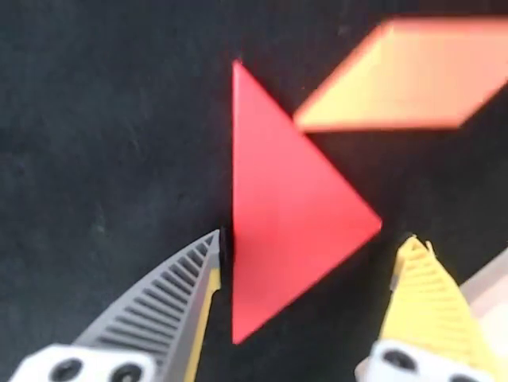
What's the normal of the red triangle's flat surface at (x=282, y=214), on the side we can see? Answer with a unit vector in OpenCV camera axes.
(0.08, 0.37, -0.93)

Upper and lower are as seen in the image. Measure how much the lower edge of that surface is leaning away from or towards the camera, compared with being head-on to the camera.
26° away

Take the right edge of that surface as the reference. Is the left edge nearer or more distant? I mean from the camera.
nearer

